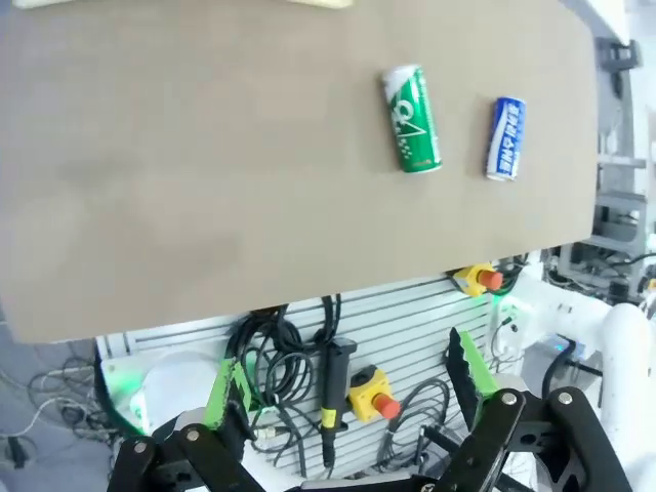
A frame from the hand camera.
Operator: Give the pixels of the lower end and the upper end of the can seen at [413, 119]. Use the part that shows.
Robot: [425, 172] and [399, 66]
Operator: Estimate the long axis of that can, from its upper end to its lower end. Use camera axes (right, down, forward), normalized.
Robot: x=0.27, y=0.90, z=0.34
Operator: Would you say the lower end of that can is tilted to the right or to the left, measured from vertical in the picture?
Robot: To the right
